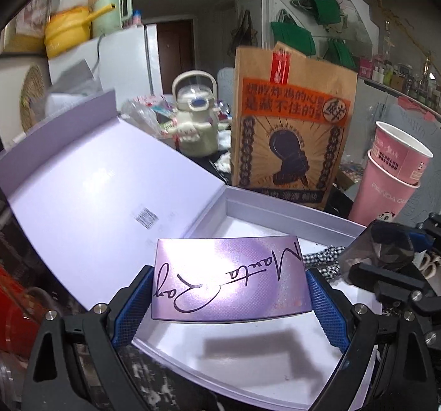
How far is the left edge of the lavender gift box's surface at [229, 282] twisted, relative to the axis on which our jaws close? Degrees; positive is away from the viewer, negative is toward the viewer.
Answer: -1
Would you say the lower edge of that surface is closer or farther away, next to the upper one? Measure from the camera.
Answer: closer
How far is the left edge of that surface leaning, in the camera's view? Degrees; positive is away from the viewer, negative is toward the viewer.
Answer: -2
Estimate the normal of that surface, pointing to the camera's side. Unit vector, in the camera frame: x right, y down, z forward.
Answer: (0.00, -0.59, -0.80)
